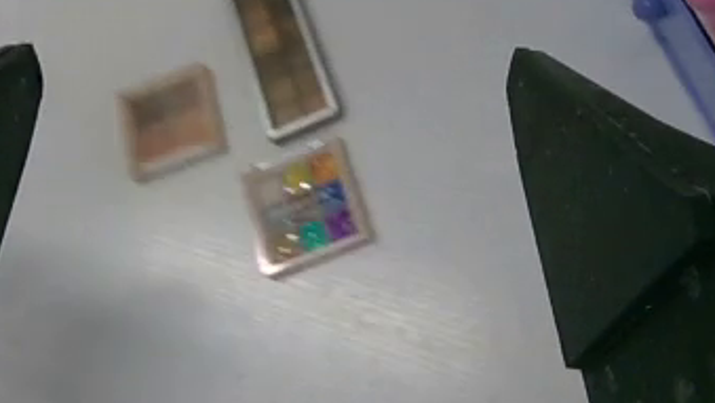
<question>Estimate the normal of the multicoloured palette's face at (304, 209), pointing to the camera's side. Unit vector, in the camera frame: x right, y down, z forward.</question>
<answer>[-0.26, -0.22, -0.94]</answer>
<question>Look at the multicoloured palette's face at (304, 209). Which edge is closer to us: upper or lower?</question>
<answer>Lower</answer>
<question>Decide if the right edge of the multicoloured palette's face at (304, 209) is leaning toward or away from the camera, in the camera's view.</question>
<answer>Toward</answer>
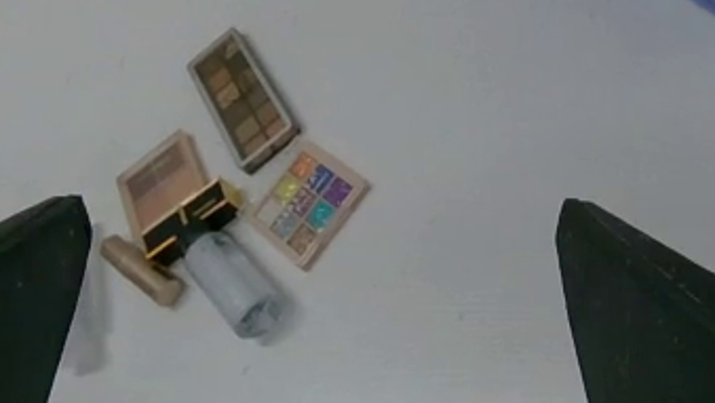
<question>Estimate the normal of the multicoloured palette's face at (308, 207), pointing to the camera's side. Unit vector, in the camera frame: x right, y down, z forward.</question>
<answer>[-0.46, -0.40, -0.80]</answer>
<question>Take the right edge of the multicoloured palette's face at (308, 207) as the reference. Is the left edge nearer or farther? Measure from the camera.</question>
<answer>Farther</answer>
